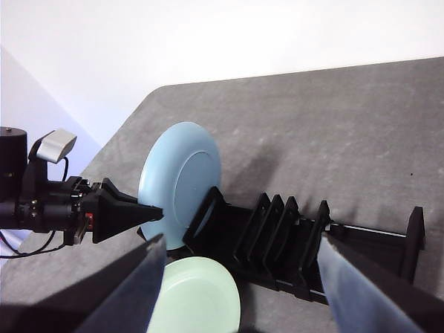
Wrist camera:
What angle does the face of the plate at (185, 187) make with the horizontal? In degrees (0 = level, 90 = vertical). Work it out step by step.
Normal (right, down, forward): (0.84, 0.18, -0.52)
Up: (-0.44, -0.65, -0.62)
Result: 81 degrees.
